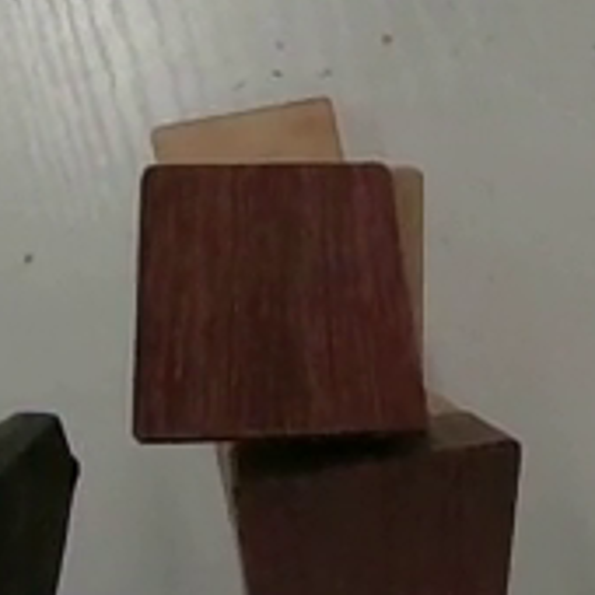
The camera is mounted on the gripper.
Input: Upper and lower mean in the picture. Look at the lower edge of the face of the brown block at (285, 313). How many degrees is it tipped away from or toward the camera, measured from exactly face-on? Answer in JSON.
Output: {"direction": "toward", "degrees": 36}
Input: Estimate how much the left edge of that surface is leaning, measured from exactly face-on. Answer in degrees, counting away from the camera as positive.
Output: -4
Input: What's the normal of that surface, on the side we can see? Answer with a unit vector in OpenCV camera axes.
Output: x=0.06, y=-0.60, z=-0.80
